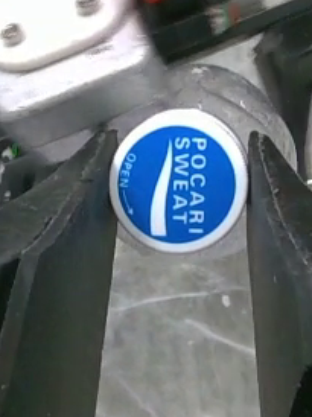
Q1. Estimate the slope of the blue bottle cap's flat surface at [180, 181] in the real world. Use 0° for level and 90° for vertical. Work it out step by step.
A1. Normal (right, down, forward): x=-0.11, y=0.14, z=-0.98
Up: x=-0.14, y=-0.18, z=-0.97
Result: 18 degrees.

